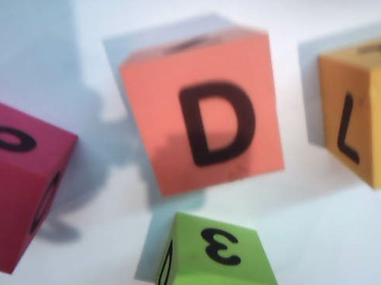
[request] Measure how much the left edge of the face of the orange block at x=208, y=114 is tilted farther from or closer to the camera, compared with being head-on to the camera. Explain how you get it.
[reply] Normal (right, down, forward): x=0.05, y=0.33, z=-0.94
Result: closer to the camera by 6 degrees
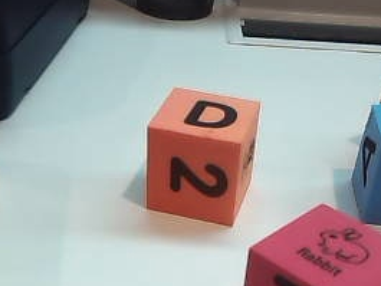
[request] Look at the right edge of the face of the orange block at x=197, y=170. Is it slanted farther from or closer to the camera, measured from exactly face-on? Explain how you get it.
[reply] Normal (right, down, forward): x=-0.27, y=0.43, z=-0.86
Result: closer to the camera
